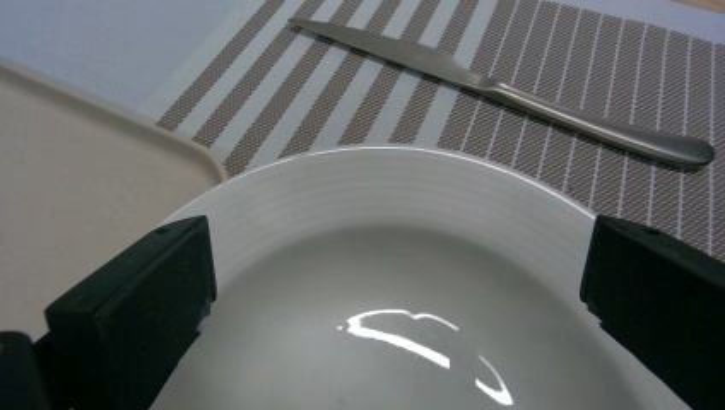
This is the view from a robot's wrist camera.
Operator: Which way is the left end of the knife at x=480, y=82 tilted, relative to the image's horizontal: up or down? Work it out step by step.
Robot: Ends: left x=291, y=12; right x=705, y=167
Result: up
